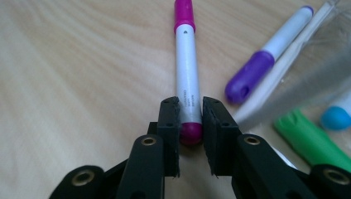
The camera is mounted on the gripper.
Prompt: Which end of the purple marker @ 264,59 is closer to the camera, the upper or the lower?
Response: lower

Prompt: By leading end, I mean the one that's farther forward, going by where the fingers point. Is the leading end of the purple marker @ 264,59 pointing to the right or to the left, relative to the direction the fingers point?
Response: right

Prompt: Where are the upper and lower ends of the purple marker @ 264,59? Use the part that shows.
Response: 311,7 and 227,100

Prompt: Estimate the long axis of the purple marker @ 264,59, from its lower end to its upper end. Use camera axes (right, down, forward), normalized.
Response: [0.68, -0.61, 0.40]

